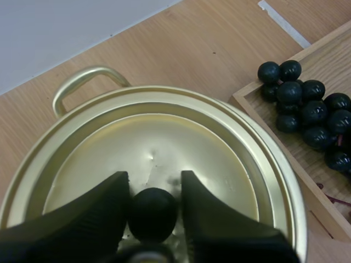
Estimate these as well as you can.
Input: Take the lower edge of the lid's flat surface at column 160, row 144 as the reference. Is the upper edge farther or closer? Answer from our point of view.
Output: Farther
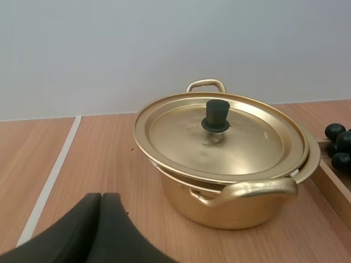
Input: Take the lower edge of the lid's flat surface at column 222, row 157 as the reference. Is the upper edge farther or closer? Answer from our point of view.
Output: Farther
